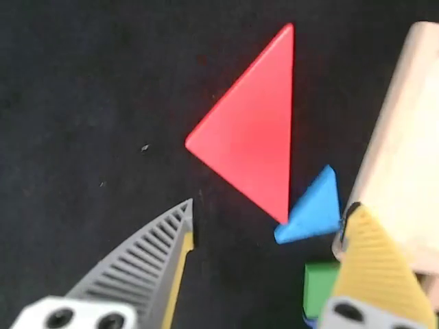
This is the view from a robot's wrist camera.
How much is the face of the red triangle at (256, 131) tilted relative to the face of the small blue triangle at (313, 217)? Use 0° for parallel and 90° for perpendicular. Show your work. Normal (right, down, forward): x=0.04, y=0.40, z=-0.92
Other normal: x=-0.01, y=0.43, z=-0.91
Result: 3 degrees
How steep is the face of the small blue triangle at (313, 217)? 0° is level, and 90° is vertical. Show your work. Normal (right, down, forward): x=-0.01, y=0.43, z=-0.91
Up: x=0.01, y=0.41, z=-0.91
Result: 2 degrees
